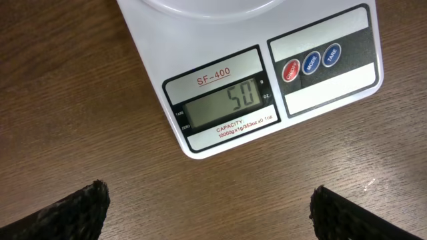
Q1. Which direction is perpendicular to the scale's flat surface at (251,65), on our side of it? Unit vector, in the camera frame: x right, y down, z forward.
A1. (0.06, 0.26, -0.96)

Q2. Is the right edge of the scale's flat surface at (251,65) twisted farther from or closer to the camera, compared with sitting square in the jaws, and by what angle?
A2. farther by 3°

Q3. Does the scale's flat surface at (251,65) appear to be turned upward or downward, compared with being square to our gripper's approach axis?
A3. up

